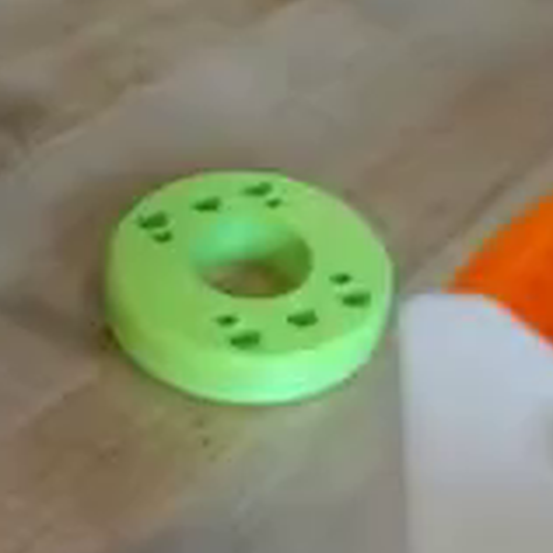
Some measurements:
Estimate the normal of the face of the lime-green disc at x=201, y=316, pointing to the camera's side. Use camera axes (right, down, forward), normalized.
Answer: x=0.08, y=-0.74, z=-0.66
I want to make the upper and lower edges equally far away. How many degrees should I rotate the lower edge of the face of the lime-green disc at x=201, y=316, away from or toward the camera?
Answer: turn it away from the camera by 46°
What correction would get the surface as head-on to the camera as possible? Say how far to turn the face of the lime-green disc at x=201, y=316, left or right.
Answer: turn it left by 4°
